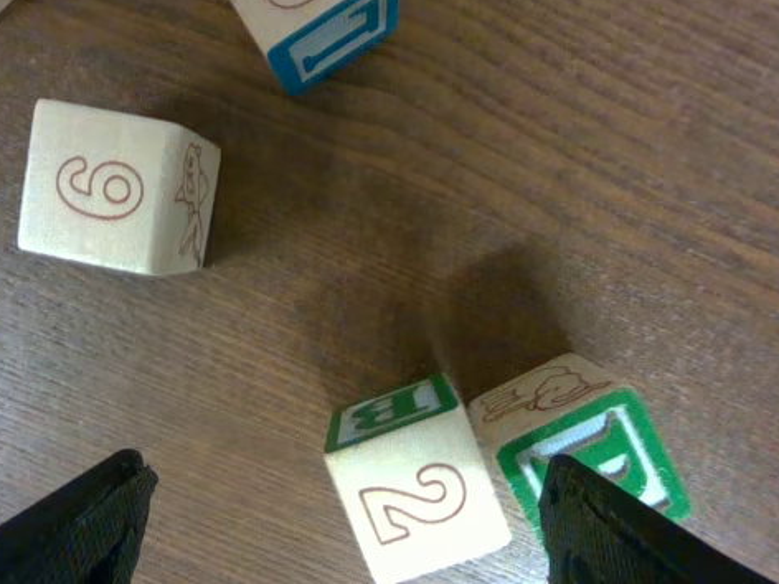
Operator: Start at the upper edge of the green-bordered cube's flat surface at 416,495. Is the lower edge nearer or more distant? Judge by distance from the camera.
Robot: more distant
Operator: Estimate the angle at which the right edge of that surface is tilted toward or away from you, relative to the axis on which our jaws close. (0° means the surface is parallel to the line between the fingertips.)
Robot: toward by 4 degrees
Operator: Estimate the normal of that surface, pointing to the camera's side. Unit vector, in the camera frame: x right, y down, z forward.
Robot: (0.01, 0.08, -1.00)
